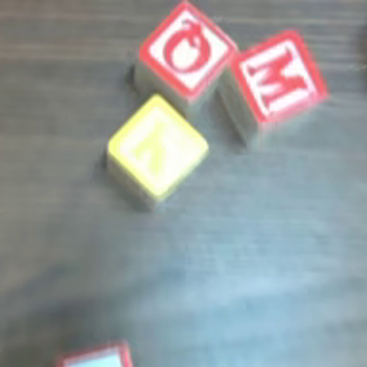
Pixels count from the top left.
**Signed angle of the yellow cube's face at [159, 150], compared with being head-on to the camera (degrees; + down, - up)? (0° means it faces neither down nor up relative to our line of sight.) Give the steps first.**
Normal (right, down, forward): (0.07, -0.20, -0.98)
Result: -14

